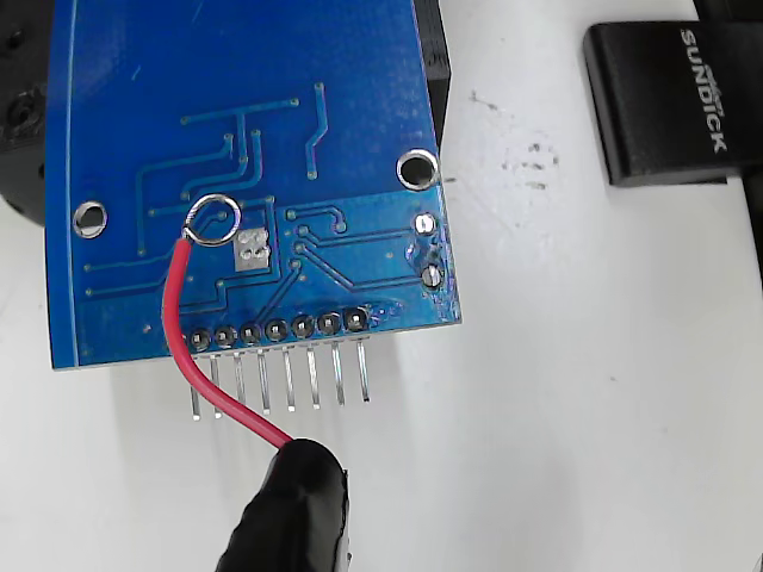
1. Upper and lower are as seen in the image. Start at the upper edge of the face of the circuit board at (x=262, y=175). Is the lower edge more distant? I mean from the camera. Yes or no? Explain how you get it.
Normal (right, down, forward): (-0.03, -0.15, -0.99)
Result: no
